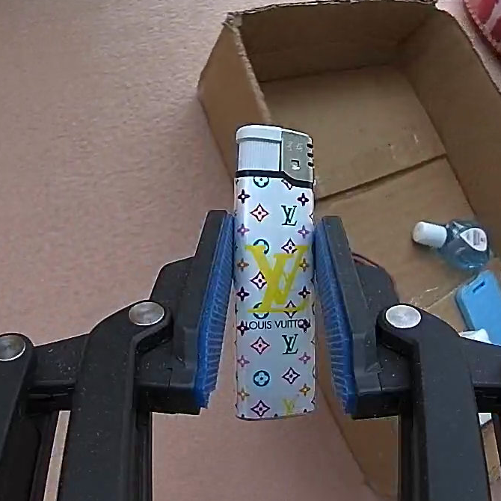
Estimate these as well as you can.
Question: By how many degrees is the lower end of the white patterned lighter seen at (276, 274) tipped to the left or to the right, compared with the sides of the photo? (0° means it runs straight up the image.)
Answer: 0 degrees

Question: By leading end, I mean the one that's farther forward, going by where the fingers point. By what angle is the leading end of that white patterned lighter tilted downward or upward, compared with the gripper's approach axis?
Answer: 53 degrees up

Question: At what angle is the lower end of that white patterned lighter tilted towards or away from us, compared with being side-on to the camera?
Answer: 1 degree towards

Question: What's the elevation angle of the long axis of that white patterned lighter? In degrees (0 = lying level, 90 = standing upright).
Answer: 10 degrees

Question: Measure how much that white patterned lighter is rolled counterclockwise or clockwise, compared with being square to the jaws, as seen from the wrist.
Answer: 0 degrees

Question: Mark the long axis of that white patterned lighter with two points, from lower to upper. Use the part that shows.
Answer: (275, 421) and (276, 126)

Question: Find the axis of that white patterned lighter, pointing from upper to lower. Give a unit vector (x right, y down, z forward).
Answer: x=-0.01, y=1.00, z=-0.07

